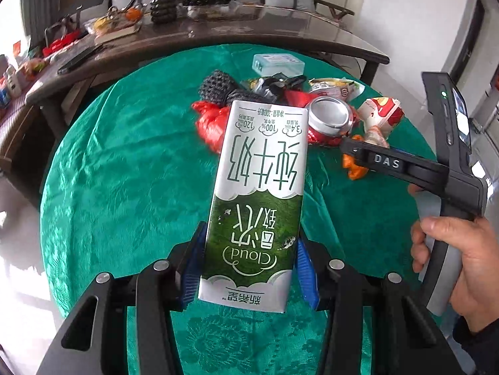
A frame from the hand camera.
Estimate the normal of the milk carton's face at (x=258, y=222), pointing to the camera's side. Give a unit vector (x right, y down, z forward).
x=-0.02, y=-0.20, z=-0.98
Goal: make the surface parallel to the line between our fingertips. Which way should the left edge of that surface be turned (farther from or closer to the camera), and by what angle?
Turn it closer to the camera by 2°.
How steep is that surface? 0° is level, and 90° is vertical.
22°.
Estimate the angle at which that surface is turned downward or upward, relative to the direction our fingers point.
Up by 29°.
